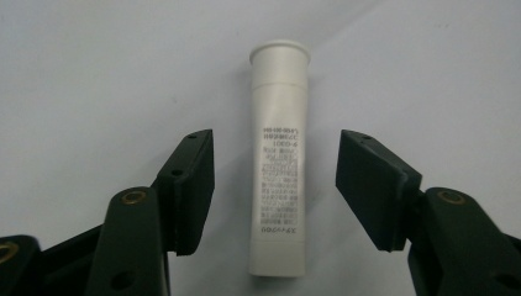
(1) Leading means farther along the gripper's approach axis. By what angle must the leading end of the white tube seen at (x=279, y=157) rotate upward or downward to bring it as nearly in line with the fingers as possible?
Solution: turn it downward by 63 degrees
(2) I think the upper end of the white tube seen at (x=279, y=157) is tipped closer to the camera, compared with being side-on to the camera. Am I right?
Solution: no
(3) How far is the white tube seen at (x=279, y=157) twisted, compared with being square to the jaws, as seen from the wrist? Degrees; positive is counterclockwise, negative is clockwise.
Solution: -2
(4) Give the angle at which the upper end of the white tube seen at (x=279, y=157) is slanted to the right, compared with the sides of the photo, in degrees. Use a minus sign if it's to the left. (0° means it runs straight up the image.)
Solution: 1
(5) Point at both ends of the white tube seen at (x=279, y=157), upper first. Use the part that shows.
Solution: (x=281, y=41) and (x=277, y=276)
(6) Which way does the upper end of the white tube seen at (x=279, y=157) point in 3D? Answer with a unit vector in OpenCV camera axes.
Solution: (0.03, -0.98, 0.17)
